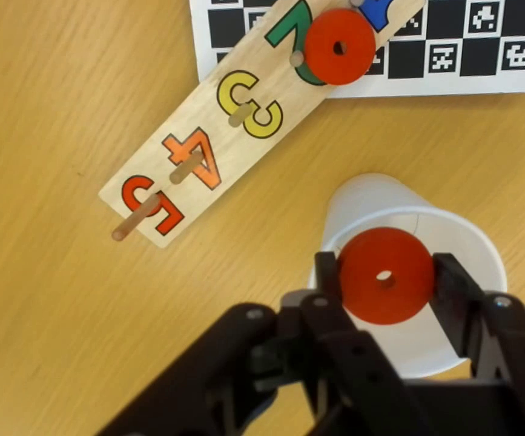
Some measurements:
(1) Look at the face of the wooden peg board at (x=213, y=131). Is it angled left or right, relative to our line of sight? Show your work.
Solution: Normal (right, down, forward): x=-0.14, y=0.41, z=-0.90
Result: left
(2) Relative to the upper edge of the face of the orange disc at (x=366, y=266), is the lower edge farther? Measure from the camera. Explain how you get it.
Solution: Normal (right, down, forward): x=-0.18, y=0.15, z=-0.97
Result: yes
